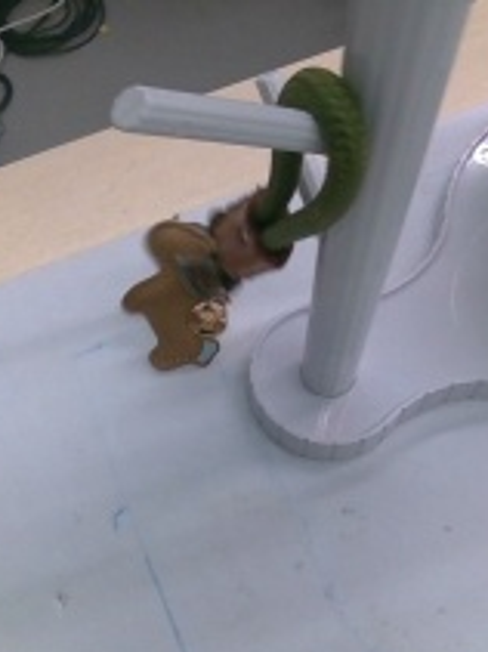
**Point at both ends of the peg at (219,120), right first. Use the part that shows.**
(324,135) and (112,106)

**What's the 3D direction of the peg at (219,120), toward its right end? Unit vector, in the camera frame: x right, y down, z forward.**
x=0.73, y=-0.09, z=0.68

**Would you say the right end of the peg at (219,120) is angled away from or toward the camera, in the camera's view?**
Away.

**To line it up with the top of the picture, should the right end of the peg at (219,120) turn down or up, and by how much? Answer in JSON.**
{"turn": "up", "degrees": 8}

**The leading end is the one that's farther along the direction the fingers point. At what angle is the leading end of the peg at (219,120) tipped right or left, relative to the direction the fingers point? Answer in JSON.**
{"direction": "right", "degrees": 49}

